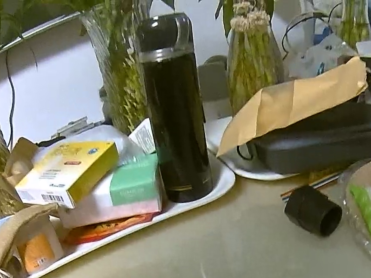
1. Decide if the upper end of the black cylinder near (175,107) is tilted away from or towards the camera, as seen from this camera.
Towards.
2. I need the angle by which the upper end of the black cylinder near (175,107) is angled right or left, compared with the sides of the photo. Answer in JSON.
{"direction": "left", "degrees": 9}
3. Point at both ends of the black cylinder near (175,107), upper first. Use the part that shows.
(162,15) and (193,200)
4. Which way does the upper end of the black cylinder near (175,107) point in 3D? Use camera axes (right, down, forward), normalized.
x=-0.18, y=-0.93, z=-0.32
